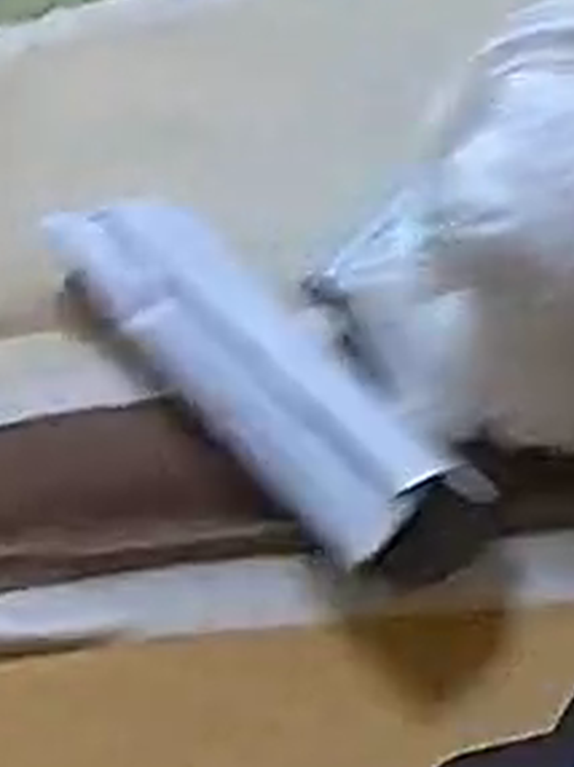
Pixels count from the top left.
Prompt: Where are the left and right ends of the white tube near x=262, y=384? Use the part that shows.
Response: x=73, y=189 and x=464, y=568

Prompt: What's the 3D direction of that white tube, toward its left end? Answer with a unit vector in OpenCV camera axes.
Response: (-0.50, -0.44, 0.74)

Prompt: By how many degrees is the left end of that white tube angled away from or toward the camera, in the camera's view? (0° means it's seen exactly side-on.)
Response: 50 degrees away.

